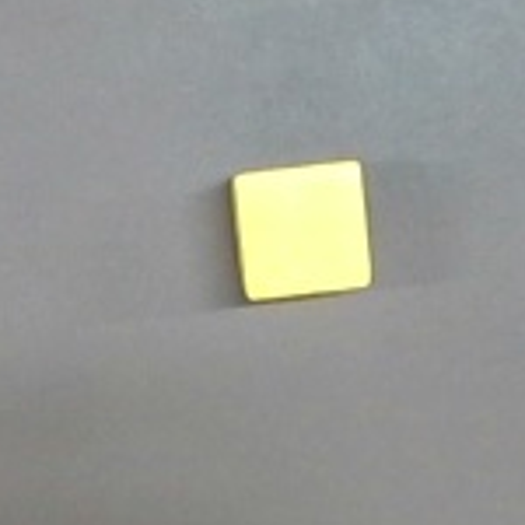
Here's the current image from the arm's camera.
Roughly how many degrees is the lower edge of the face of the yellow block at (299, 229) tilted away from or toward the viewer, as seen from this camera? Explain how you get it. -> Normal (right, down, forward): (-0.04, 0.10, -0.99)
Result: 4° away
